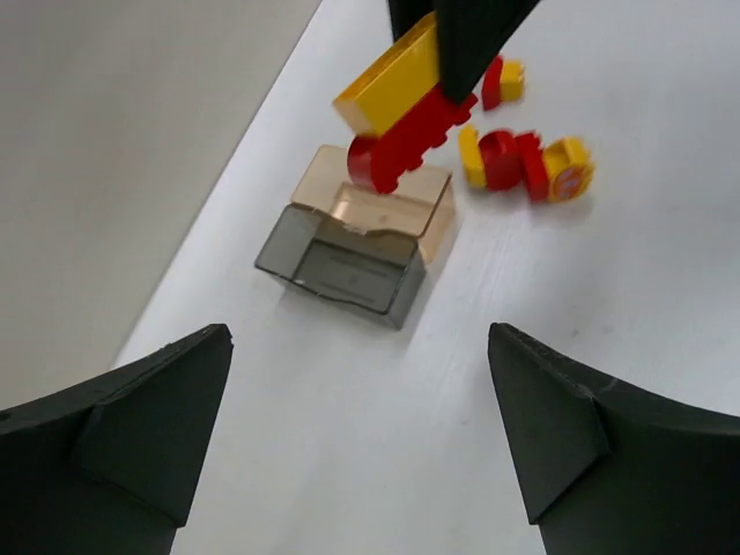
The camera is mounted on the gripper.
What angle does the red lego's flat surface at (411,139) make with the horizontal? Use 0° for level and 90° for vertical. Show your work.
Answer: Normal (right, down, forward): (0.38, 0.44, -0.81)
Up: (-0.29, -0.40, -0.87)
Result: 65°.
